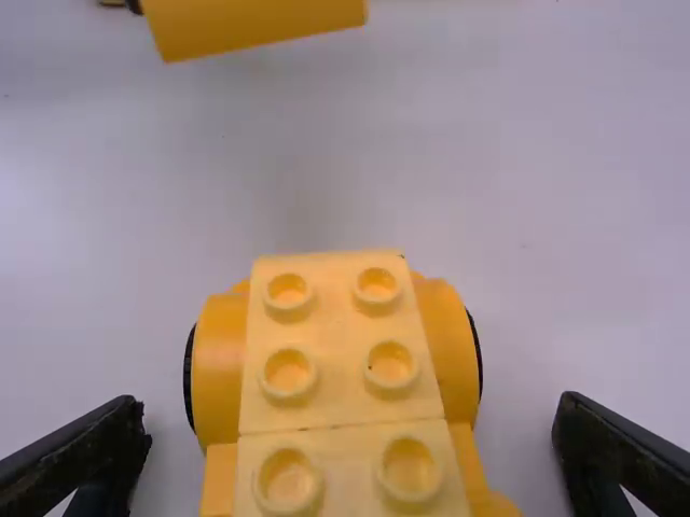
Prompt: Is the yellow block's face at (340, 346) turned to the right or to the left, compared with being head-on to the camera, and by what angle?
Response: right by 1°

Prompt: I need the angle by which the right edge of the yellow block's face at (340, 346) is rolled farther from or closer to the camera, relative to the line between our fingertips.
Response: farther by 3°

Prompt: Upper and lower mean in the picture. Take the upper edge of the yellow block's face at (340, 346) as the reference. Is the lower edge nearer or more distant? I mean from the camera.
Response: nearer

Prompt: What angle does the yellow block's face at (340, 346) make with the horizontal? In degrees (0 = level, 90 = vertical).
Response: 1°

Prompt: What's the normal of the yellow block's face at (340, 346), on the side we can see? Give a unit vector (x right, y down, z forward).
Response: (0.03, -0.66, -0.75)

